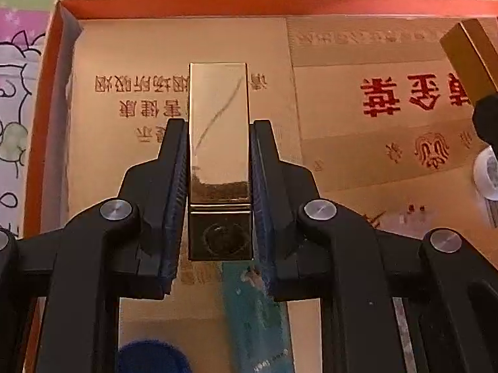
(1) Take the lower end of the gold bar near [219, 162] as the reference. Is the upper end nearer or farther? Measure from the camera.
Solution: Farther.
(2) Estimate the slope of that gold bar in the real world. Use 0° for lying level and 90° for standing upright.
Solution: 7°.
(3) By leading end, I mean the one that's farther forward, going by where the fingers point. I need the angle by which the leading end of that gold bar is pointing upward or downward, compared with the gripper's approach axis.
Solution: 45° up.
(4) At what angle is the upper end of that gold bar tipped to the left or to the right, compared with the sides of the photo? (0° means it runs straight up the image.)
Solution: 1° left.
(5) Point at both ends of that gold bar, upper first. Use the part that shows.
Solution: [217, 63] and [222, 260]
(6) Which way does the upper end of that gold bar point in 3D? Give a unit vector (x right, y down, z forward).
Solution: (-0.05, -0.99, 0.11)
